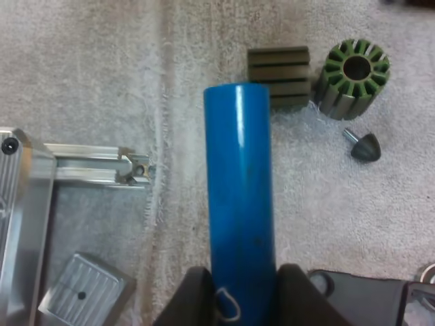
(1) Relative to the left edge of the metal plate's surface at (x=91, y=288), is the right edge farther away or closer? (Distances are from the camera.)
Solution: closer
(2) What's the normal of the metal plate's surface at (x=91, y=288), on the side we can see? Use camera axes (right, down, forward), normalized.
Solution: x=-0.08, y=-0.23, z=-0.97
